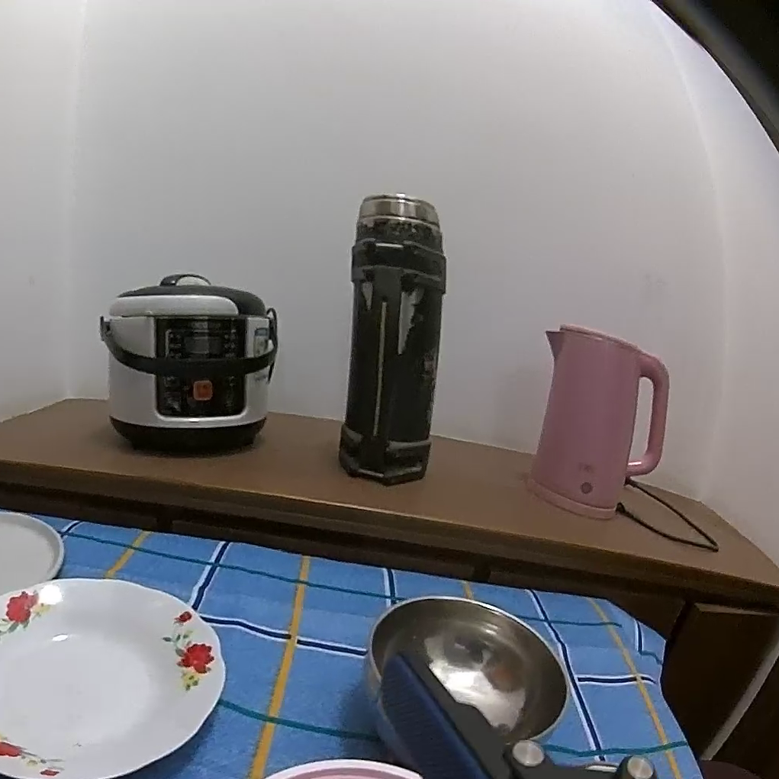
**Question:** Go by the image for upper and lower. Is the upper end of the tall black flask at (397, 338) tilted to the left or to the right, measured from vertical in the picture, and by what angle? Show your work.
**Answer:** Ends: upper (402, 195); lower (378, 482)
Result: To the right by 5°

